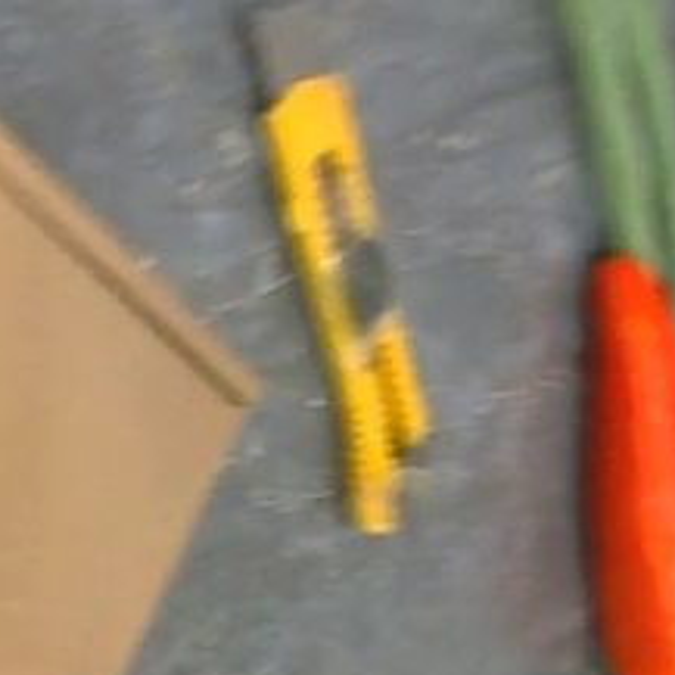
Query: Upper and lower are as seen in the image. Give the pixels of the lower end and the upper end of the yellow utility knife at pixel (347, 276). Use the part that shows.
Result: (409, 526) and (279, 4)
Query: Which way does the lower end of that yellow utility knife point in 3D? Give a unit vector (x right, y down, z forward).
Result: [0.25, 0.82, 0.52]
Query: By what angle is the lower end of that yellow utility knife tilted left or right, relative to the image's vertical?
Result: Right by 14°
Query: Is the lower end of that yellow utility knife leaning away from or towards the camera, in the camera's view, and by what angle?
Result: Away from the camera by 30°
